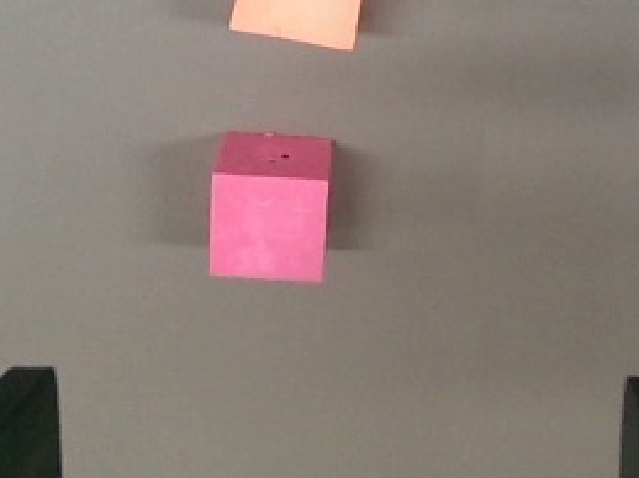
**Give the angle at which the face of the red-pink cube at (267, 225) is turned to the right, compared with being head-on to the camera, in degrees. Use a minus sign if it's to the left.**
-4

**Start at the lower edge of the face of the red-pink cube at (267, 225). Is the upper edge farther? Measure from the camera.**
No.

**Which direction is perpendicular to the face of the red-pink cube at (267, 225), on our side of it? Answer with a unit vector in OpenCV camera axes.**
[-0.01, 0.43, -0.90]

